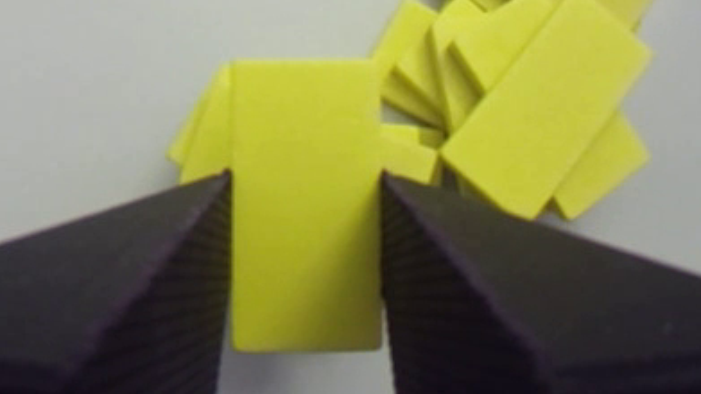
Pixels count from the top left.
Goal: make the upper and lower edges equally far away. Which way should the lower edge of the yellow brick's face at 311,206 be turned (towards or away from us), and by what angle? Turn it towards us by 4°.
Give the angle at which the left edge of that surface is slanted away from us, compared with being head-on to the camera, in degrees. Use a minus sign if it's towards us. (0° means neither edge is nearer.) -1
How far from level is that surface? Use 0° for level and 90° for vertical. 3°.
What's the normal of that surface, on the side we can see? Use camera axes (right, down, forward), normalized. [0.06, 0.05, -1.00]
